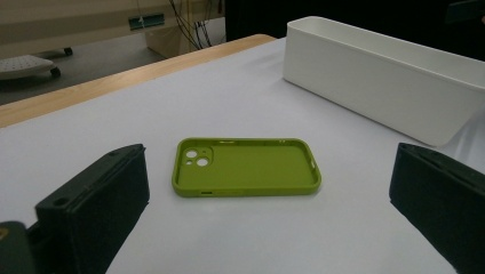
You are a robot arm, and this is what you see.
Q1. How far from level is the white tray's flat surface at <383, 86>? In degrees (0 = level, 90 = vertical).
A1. 87°.

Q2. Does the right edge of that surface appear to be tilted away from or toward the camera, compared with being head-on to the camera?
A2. Toward.

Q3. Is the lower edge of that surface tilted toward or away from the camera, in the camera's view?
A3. Away.

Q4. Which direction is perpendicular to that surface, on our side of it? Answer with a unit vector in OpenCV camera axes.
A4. (-0.68, 0.48, -0.56)

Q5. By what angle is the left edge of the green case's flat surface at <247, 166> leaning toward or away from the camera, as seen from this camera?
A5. 6° toward.

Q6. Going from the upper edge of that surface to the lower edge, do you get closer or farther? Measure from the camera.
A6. Closer.

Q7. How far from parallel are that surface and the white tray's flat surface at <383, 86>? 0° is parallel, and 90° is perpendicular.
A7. 88°.

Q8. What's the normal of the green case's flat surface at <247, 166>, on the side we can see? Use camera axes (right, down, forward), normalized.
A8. (0.07, -0.76, -0.65)

